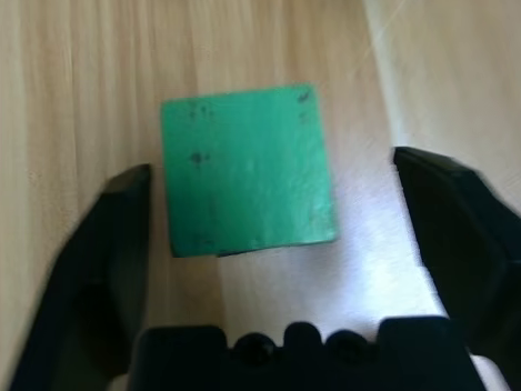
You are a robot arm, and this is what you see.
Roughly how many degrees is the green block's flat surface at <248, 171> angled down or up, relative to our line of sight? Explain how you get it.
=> Normal (right, down, forward): (0.02, -0.07, -1.00)
Result: Up by 7°.
